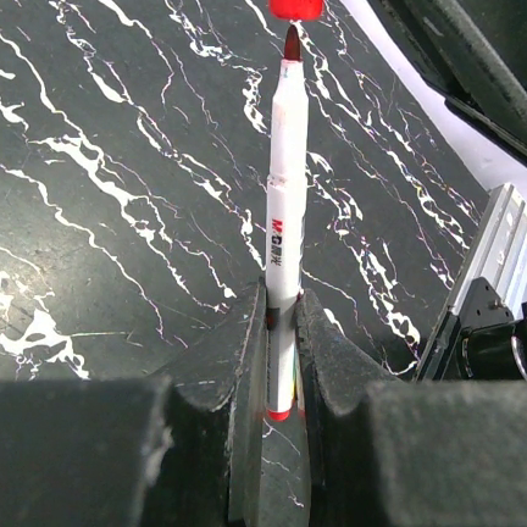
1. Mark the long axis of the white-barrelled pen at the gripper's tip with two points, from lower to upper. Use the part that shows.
(277,420) and (293,26)
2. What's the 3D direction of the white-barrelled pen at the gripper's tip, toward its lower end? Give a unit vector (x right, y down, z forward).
x=-0.01, y=0.80, z=0.60
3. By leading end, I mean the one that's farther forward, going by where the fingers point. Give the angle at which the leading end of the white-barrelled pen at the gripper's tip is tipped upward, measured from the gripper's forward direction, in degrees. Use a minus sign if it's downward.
74
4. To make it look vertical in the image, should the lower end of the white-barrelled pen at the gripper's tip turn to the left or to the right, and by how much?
turn it 2° right
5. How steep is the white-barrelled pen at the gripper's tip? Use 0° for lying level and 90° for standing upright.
45°
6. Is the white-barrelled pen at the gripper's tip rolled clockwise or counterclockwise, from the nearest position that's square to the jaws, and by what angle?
2° CW
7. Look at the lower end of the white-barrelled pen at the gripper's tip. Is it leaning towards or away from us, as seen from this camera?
away
